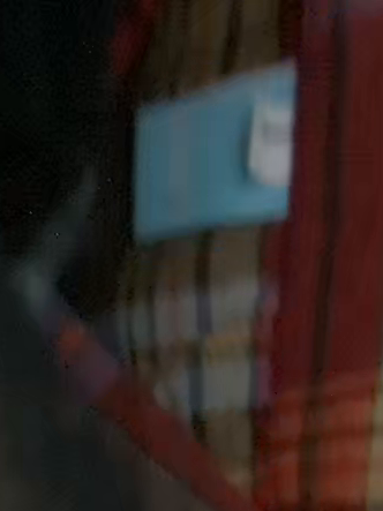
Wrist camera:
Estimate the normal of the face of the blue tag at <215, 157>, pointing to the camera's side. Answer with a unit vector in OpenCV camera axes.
[-0.39, -0.40, -0.83]

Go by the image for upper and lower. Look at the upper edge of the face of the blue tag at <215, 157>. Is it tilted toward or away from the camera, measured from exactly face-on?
away from the camera

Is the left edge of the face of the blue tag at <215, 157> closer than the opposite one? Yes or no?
no

